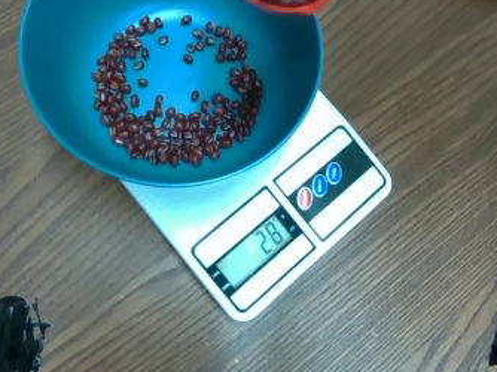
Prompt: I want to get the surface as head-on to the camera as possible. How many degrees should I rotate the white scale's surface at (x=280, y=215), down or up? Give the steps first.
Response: Normal (right, down, forward): [0.17, -0.12, -0.98]
Result: turn it down by 4 degrees

